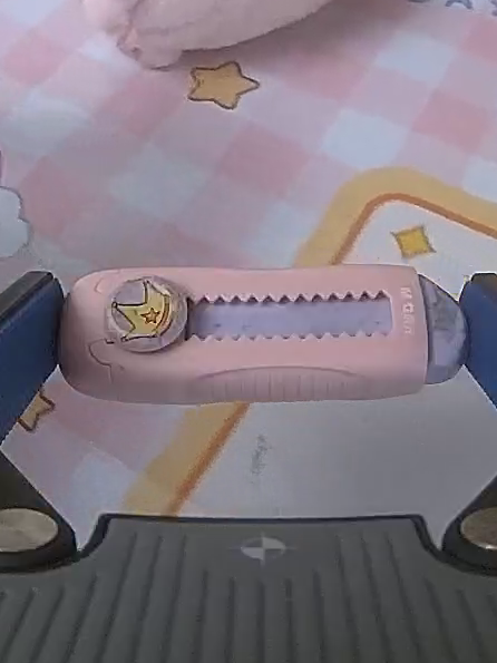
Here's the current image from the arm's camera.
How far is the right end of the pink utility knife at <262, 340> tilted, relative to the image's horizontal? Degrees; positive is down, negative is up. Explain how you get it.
Ends: right <466, 332>; left <57, 338>
Result: -1

